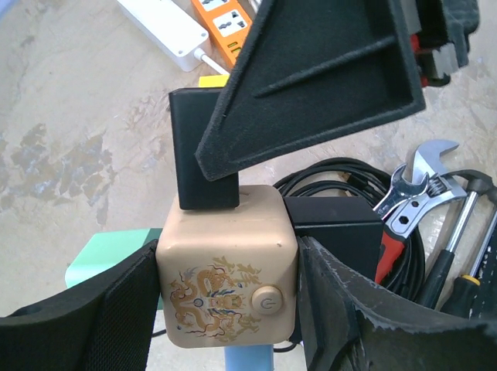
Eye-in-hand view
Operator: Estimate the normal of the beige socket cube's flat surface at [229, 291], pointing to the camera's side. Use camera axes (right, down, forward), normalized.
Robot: [0.07, 0.32, -0.94]
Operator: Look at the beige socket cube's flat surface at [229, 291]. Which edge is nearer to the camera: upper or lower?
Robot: The upper edge.
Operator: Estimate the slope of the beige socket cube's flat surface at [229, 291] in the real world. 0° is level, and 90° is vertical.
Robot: 41 degrees.
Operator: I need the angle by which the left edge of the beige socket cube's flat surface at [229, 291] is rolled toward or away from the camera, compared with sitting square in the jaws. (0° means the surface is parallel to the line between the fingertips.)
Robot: Toward the camera by 4 degrees.
